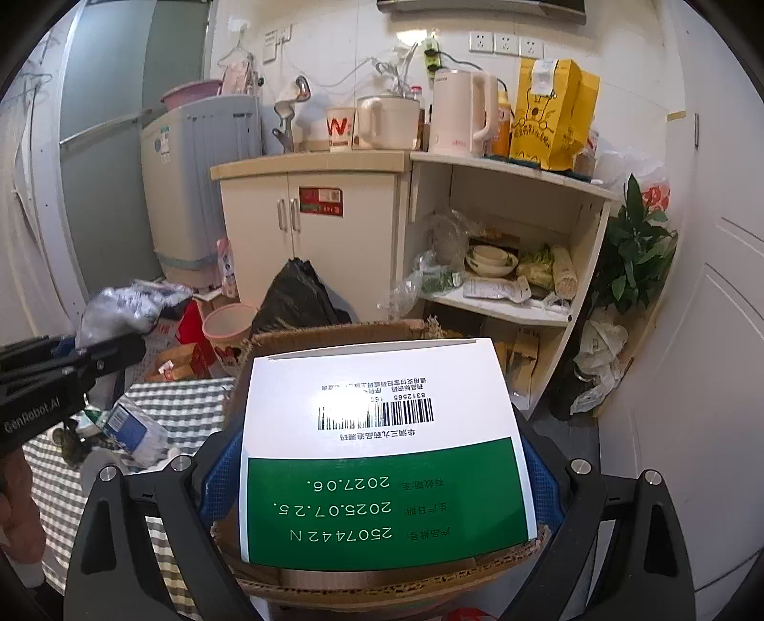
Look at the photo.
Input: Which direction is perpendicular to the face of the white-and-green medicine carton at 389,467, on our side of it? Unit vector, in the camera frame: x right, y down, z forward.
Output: [-0.02, -0.65, -0.76]
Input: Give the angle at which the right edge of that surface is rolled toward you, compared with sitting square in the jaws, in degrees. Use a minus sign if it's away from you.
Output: 1
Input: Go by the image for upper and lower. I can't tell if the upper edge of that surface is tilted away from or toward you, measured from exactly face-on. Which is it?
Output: Away from me
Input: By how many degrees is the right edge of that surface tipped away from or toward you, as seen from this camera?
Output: 0 deg
